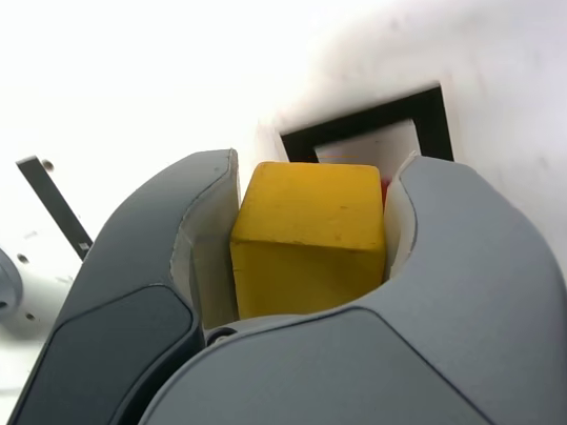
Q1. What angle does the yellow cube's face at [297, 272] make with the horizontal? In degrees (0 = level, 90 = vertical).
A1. 5°

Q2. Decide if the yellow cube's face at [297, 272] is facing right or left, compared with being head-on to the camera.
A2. left

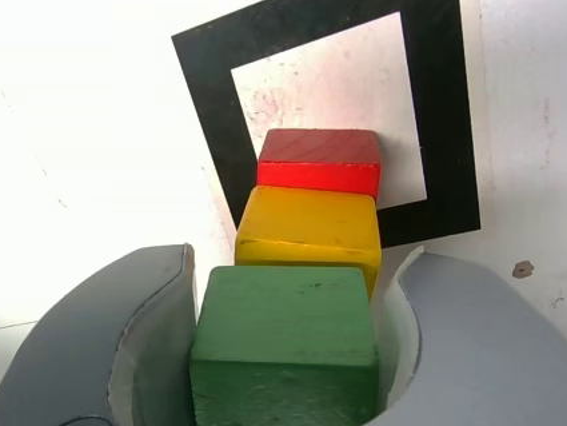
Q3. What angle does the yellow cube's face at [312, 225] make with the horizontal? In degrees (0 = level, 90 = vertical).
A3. 85°

